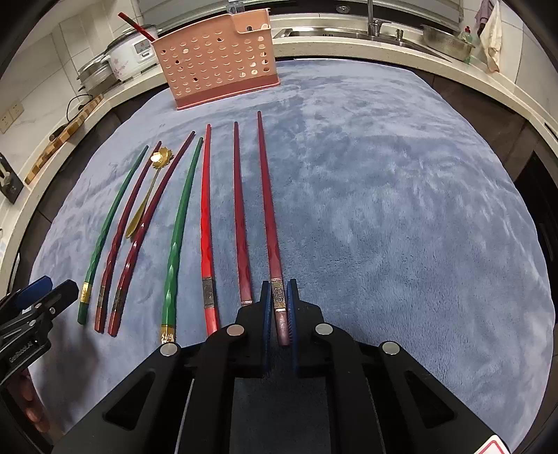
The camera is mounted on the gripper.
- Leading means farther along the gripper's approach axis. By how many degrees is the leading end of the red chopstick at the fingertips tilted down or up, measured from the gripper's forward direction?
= Up by 43°.
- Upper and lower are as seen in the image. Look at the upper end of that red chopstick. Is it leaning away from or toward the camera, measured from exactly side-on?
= Away from the camera.
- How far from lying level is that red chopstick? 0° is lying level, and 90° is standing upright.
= 0°.
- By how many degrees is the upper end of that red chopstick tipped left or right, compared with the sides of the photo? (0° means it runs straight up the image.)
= Left by 6°.
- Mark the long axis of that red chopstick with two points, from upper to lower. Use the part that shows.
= (258, 111) and (284, 346)
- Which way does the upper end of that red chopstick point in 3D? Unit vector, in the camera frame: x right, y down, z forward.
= [-0.11, -0.82, 0.56]
